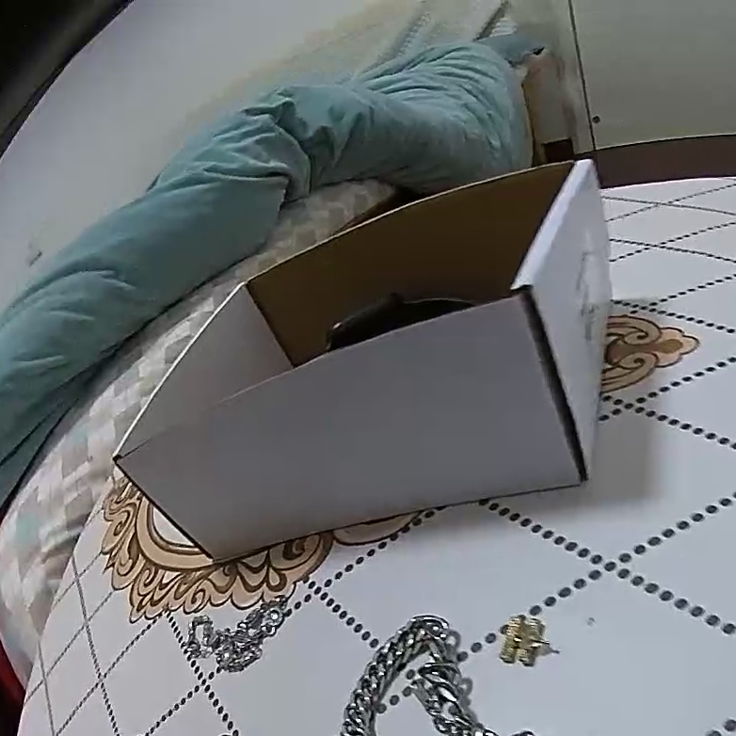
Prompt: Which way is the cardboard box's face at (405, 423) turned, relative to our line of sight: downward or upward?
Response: downward

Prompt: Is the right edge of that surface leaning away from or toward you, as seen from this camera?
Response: toward me

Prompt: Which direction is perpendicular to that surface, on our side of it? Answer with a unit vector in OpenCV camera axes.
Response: [-0.30, 0.61, -0.74]

